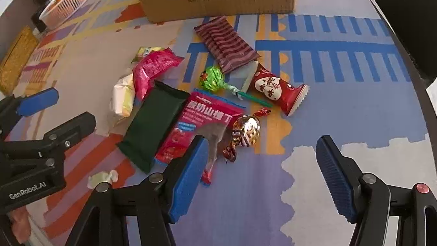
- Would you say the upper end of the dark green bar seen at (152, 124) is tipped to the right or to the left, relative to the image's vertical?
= right
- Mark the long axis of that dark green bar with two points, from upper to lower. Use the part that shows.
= (175, 84) and (132, 165)
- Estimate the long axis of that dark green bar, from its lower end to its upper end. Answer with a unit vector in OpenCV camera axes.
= [0.43, -0.87, 0.23]
